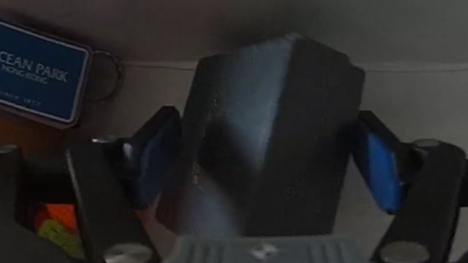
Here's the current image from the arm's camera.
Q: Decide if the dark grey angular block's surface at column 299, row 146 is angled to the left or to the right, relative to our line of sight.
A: To the right.
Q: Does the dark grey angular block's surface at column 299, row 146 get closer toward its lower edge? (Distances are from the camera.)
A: Nope.
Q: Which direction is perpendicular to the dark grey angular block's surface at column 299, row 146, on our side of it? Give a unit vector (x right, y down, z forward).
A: x=0.41, y=0.16, z=-0.90
